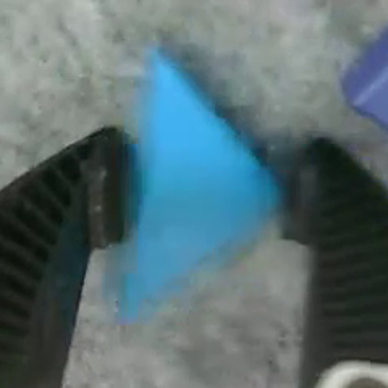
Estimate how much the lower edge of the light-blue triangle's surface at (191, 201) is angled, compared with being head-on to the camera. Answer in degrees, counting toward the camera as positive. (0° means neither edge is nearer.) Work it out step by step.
Normal (right, down, forward): (0.08, 0.58, -0.81)
Result: -36

